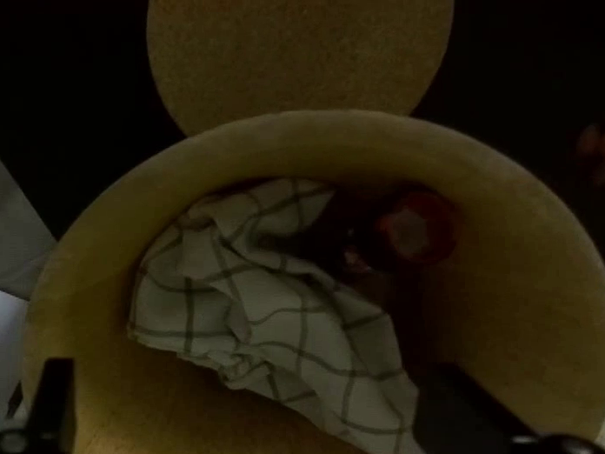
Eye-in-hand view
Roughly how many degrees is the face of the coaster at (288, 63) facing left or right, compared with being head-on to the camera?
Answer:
5 degrees right.
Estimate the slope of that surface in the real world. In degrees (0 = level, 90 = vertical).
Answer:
2 degrees.
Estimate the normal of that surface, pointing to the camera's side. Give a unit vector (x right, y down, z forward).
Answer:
(0.11, 0.32, -0.94)
